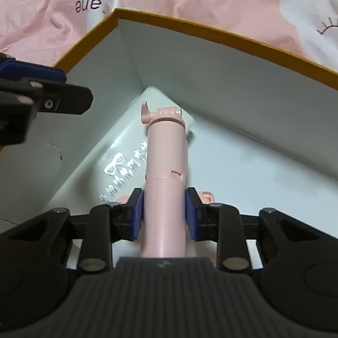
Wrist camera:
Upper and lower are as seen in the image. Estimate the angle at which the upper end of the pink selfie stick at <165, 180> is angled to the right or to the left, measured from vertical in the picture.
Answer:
3° right
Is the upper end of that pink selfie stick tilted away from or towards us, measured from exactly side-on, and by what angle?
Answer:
33° away
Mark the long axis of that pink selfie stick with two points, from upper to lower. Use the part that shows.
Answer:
<169, 103> and <162, 258>
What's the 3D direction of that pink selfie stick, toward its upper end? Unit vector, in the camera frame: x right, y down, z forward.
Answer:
[0.03, -0.85, 0.53]
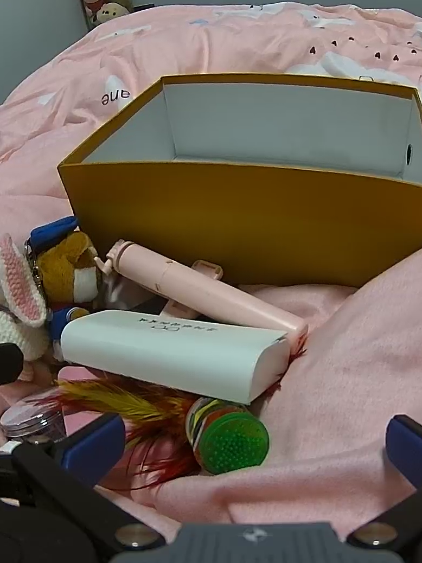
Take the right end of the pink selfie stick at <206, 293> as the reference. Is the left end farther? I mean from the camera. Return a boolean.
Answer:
True
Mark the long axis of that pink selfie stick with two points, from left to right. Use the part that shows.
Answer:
<108, 251> and <305, 335>
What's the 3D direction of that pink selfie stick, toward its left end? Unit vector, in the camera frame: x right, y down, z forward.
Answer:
[-0.83, -0.34, 0.44]
